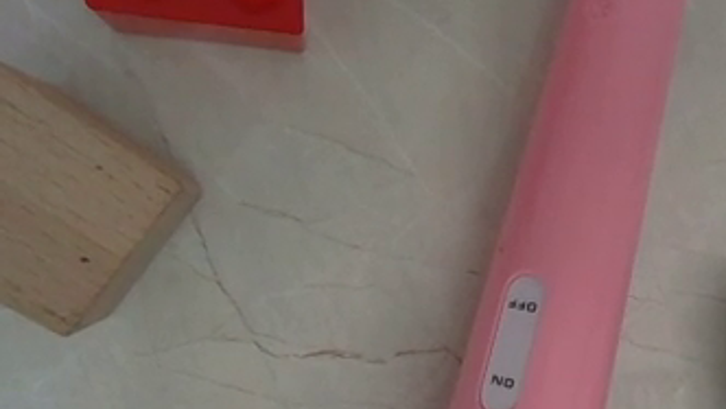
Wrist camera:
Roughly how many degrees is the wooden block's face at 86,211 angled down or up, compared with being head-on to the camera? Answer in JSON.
{"direction": "none", "degrees": 0}

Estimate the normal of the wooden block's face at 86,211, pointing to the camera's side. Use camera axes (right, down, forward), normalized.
x=0.08, y=-0.01, z=-1.00

